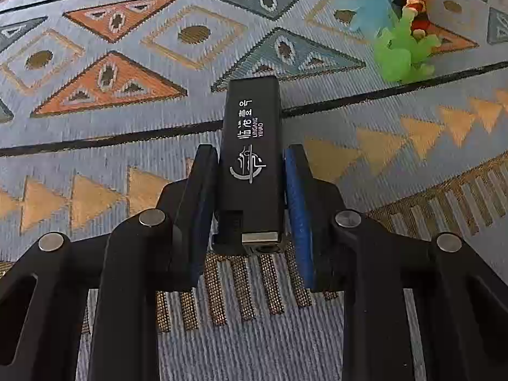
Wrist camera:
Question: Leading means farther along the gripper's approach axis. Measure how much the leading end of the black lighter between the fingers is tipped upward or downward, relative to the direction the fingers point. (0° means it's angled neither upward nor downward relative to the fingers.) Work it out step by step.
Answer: Ends: upper column 252, row 75; lower column 246, row 256
Axis, lower to upper (right, down, forward): (0.02, -0.87, 0.49)
Fingers: (-0.03, -0.59, 0.81)
Result: Up by 24°.

